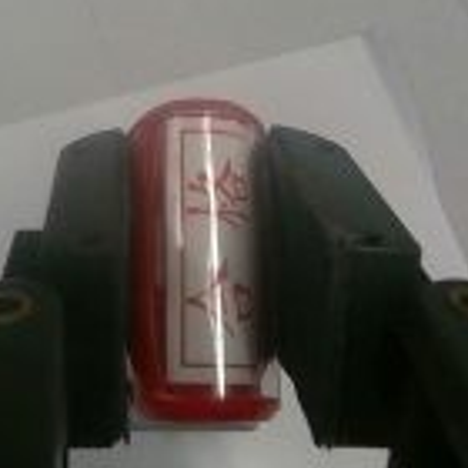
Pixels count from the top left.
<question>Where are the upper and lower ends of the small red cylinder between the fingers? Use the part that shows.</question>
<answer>column 191, row 101 and column 206, row 422</answer>
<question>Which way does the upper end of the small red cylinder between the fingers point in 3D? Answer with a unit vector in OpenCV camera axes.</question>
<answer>[-0.06, -0.96, 0.26]</answer>
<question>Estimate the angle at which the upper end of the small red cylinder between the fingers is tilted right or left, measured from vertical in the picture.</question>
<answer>left by 3 deg</answer>
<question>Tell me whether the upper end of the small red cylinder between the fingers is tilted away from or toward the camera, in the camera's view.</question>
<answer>away</answer>
